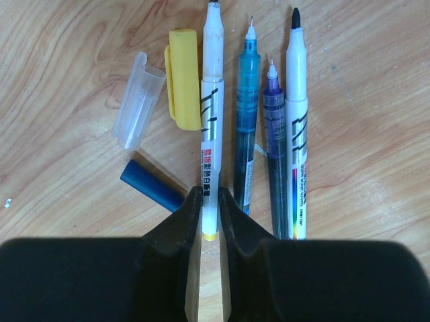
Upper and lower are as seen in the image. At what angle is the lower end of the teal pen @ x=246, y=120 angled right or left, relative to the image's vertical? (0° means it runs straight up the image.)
Left by 3°.

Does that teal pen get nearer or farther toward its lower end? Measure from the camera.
Farther.

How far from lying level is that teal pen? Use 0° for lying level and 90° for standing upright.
1°.

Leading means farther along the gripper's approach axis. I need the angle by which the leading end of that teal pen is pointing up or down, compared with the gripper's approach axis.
Up by 73°.

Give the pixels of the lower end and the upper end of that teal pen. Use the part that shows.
x=240, y=213 and x=252, y=17

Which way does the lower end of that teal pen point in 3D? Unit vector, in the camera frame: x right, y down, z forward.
[0.01, 0.84, 0.54]

